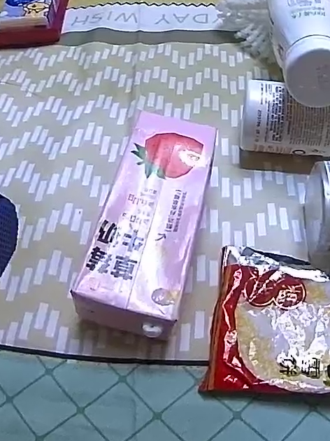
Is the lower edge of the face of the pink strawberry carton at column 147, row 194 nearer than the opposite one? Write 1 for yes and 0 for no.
1
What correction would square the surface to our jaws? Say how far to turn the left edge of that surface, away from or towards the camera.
turn it 7° away from the camera
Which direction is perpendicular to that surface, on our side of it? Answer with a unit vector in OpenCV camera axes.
[0.09, -0.49, -0.87]
